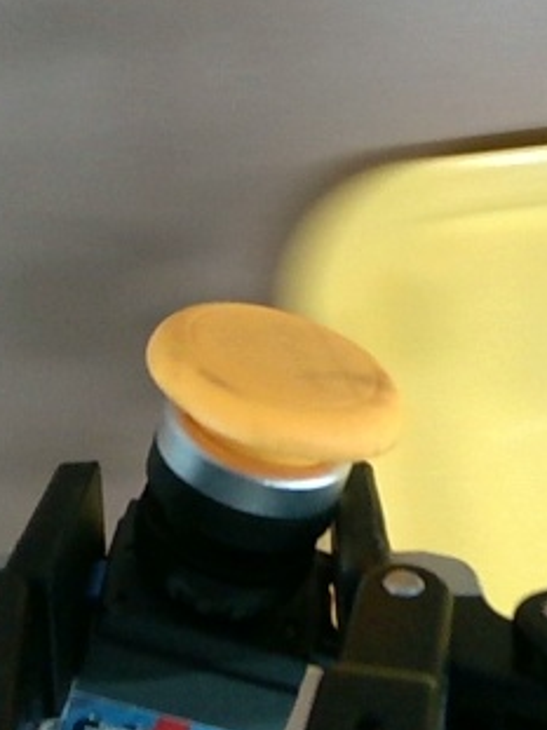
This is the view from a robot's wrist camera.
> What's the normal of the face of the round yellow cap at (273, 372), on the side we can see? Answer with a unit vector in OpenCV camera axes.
x=0.20, y=-0.82, z=-0.53
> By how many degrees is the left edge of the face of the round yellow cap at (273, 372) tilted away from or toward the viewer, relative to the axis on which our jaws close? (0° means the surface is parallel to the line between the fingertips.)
toward the viewer by 12°
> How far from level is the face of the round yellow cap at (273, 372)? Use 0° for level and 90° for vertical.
85°
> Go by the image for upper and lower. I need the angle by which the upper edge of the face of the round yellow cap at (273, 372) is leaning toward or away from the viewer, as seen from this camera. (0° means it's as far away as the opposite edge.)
away from the viewer by 57°
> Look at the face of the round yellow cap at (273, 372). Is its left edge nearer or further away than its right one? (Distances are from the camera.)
nearer
